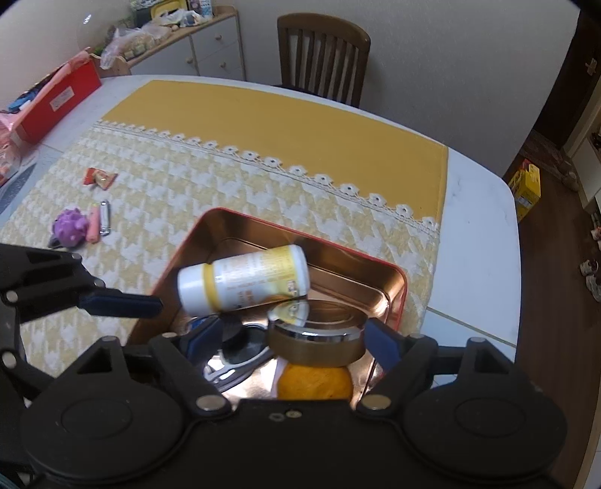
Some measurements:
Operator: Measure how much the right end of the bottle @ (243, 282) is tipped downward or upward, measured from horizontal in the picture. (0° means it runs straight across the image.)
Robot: up by 12°
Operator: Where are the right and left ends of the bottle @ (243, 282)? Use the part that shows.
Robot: (308, 268) and (178, 296)
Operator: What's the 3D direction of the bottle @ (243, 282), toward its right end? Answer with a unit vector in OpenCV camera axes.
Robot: x=0.97, y=-0.20, z=0.13
